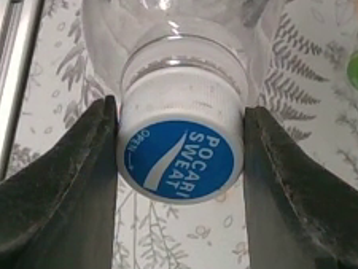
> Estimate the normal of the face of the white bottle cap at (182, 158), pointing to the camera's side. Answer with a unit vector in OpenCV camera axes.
x=-0.02, y=0.63, z=-0.78
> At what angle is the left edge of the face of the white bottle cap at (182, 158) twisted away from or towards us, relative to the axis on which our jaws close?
0°
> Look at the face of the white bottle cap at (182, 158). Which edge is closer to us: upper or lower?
Upper
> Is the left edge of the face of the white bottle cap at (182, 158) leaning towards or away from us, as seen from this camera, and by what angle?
1° away
